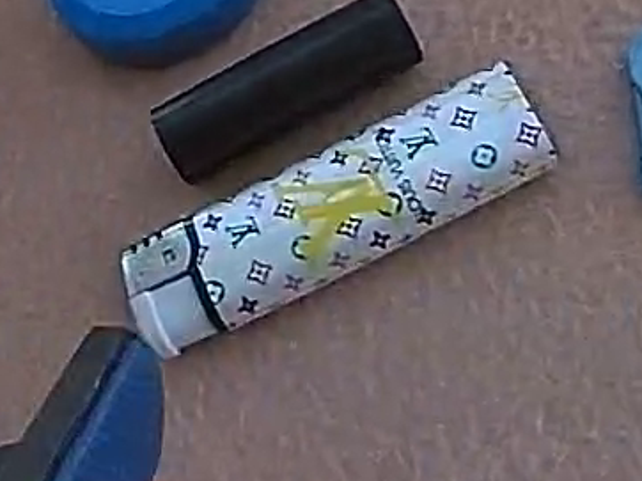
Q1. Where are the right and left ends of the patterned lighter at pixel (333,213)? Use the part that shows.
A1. (536,108) and (131,315)

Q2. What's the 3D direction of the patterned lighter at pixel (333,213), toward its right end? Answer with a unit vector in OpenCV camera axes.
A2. x=0.88, y=-0.45, z=-0.11

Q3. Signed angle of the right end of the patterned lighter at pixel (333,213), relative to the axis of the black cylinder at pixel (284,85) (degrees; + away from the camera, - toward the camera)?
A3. -1

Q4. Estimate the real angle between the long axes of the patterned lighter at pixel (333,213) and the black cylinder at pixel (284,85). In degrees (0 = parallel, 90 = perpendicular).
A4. 2 degrees

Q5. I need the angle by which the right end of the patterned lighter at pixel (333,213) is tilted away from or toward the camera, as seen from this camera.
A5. toward by 5 degrees

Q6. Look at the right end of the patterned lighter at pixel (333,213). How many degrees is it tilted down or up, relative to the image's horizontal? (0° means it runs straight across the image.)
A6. up by 27 degrees

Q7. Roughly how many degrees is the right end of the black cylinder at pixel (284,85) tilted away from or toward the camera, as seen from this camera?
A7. toward by 3 degrees

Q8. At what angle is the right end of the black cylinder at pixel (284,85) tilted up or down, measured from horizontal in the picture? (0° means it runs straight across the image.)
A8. up by 29 degrees

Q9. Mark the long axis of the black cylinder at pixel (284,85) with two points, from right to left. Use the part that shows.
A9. (405,19) and (164,151)

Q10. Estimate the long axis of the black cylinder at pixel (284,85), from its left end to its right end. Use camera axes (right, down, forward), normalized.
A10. x=0.87, y=-0.48, z=-0.08

